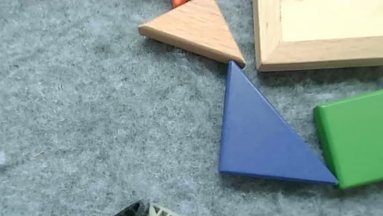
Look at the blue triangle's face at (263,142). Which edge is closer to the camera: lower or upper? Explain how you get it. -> Normal (right, down, forward): (0.02, -0.27, -0.96)
Result: Lower.
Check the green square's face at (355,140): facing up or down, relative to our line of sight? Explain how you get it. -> Normal (right, down, forward): (-0.04, -0.24, -0.97)
Result: Up.
